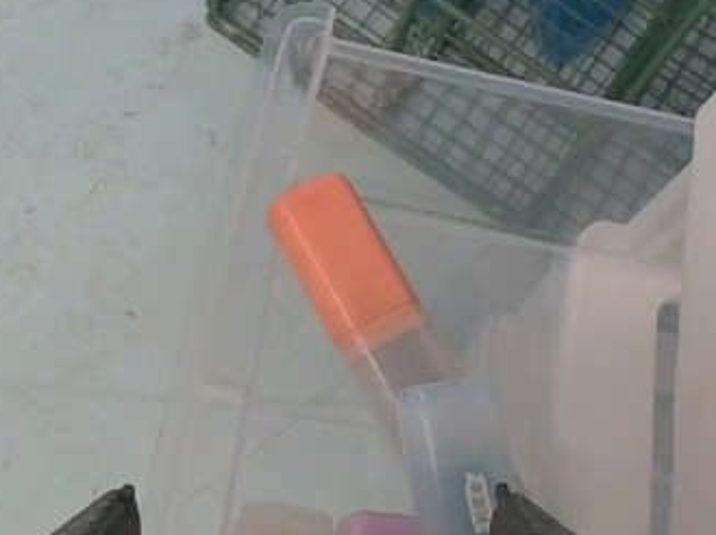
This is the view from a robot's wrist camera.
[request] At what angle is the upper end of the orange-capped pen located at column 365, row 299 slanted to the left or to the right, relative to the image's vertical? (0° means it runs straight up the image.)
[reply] 31 degrees to the left
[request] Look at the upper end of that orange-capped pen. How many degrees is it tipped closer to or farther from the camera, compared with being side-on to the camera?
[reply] 15 degrees farther from the camera
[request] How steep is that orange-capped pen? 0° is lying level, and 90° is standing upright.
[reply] 0 degrees
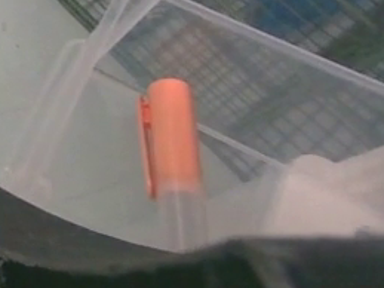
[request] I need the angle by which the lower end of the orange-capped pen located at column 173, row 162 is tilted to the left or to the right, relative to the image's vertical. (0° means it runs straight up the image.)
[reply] 7 degrees to the right
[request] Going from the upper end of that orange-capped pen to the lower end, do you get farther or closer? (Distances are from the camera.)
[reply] closer
